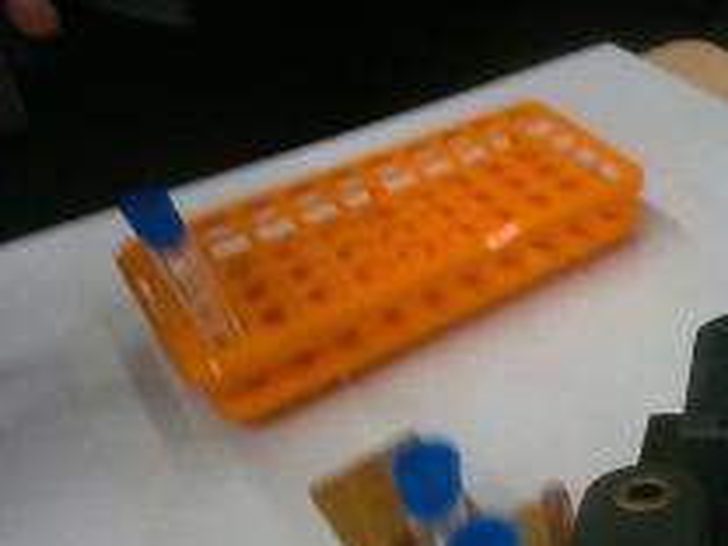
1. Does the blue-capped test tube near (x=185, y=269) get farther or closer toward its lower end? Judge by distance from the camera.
farther
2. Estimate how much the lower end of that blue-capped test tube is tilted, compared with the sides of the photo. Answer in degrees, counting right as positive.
30
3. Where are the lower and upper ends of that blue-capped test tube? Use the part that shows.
(x=227, y=342) and (x=140, y=191)
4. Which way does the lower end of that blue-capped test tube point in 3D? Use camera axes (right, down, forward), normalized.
[0.20, 0.71, 0.67]
